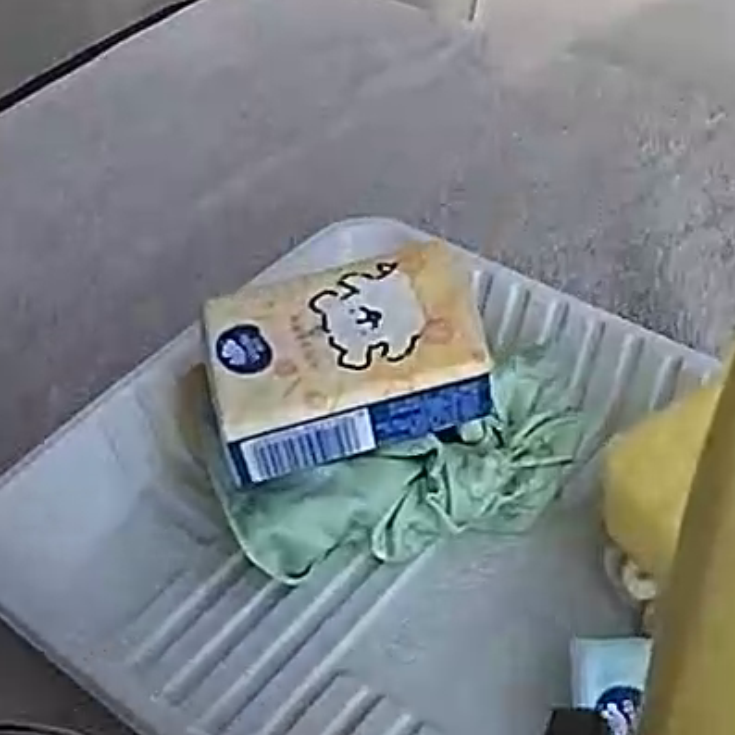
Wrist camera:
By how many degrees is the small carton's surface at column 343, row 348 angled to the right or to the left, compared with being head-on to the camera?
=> 9° left
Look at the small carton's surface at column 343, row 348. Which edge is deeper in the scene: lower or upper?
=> Upper
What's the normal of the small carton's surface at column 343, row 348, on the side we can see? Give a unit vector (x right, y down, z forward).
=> (-0.10, -0.66, -0.74)
